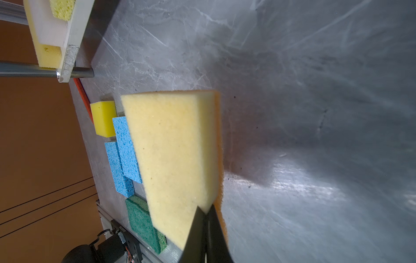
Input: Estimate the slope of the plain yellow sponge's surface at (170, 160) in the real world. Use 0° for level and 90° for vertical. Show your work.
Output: Normal (right, down, forward): (-0.56, 0.32, -0.76)
Up: (-0.62, 0.21, -0.75)
Result: 7 degrees
